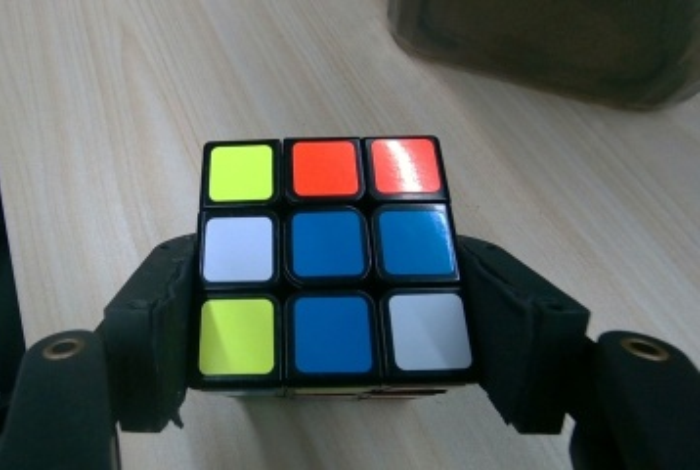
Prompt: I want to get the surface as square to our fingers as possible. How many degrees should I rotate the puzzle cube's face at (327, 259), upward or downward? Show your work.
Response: Normal (right, down, forward): x=0.10, y=-0.37, z=-0.92
Fingers: x=-0.15, y=-0.31, z=0.94
Result: Turn it down by 40°.

